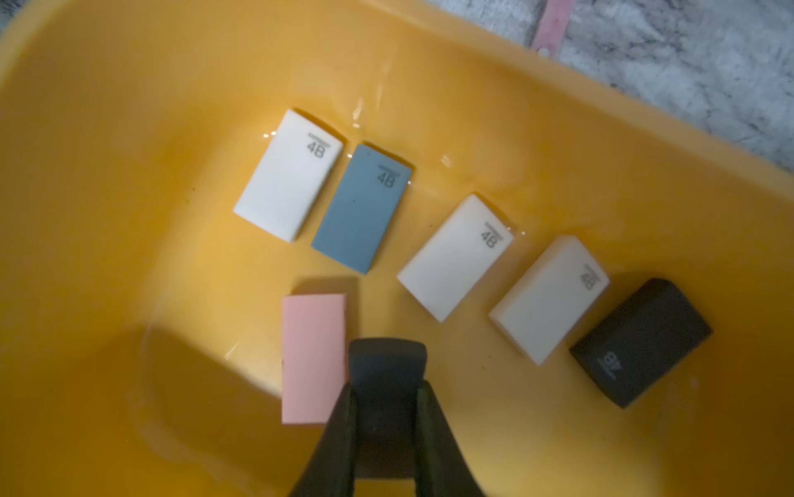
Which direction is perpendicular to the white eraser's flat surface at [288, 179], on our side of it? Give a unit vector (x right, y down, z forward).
x=0.12, y=0.04, z=-0.99
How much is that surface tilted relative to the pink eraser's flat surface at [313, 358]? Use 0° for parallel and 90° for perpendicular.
6°
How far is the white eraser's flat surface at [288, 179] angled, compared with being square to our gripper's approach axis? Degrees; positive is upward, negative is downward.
25
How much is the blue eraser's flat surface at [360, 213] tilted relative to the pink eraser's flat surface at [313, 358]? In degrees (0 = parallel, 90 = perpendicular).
5°
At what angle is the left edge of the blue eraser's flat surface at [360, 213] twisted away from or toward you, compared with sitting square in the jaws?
Toward by 4°
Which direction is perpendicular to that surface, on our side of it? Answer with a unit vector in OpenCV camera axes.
x=0.10, y=0.03, z=-0.99
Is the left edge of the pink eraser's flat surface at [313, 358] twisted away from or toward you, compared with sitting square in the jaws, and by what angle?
Toward by 1°
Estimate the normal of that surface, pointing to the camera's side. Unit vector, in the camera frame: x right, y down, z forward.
x=0.05, y=-0.04, z=-1.00
